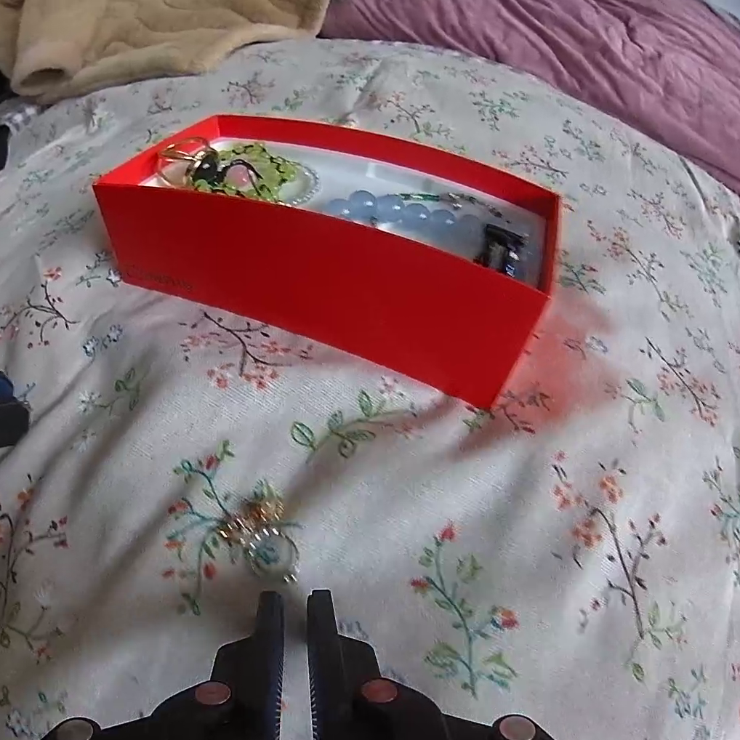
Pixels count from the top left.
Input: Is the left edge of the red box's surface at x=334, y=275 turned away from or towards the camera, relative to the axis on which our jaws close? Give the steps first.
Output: Normal (right, down, forward): [-0.38, 0.65, -0.66]
Line between the fingertips: [0.99, 0.03, 0.16]
Result: Away from the camera
